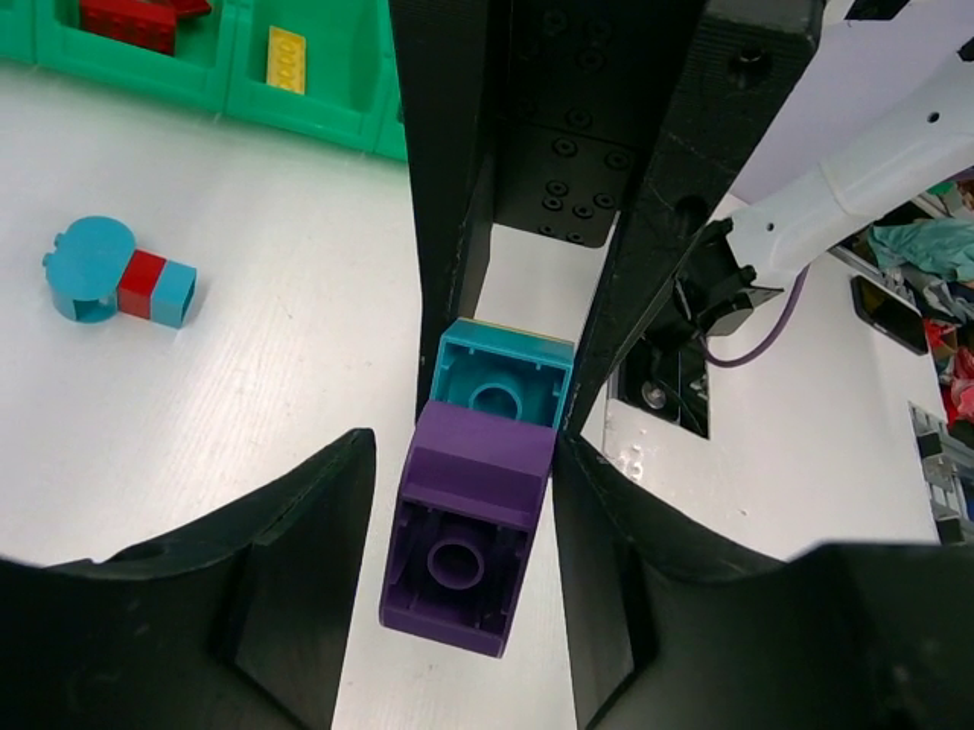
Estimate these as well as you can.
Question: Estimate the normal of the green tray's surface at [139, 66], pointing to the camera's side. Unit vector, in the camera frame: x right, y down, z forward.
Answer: [0.35, 0.50, -0.79]

